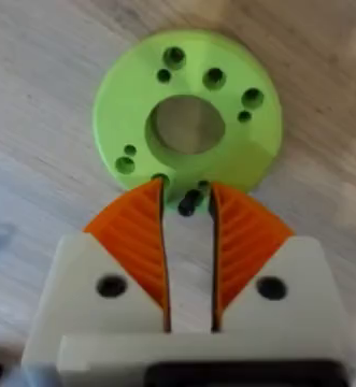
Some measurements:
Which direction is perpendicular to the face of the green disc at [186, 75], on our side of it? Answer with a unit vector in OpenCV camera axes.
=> [-0.07, 0.53, -0.84]
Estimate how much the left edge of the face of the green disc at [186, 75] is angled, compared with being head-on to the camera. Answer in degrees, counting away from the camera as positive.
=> 3
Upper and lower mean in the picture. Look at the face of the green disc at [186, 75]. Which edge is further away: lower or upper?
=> the lower edge
